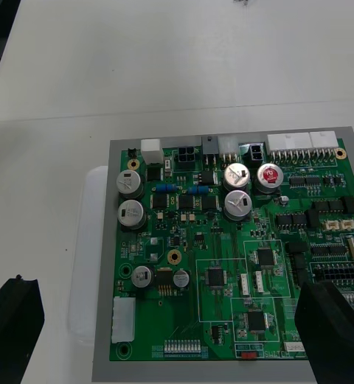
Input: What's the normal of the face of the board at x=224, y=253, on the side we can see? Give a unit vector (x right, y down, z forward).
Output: [-0.08, -0.29, -0.95]
